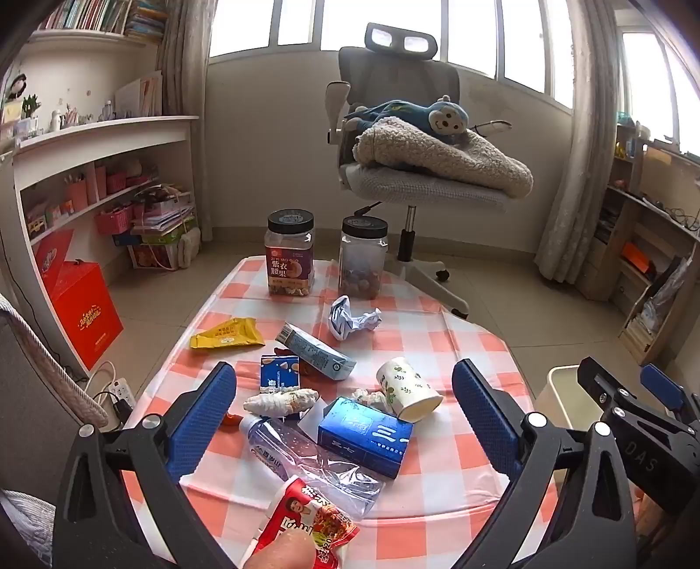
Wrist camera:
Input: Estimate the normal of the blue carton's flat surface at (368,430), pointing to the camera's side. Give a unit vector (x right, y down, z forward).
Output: [0.06, -0.87, -0.50]
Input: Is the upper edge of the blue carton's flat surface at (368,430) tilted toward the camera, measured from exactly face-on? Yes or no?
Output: no
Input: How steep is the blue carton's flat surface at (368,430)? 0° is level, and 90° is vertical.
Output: 2°
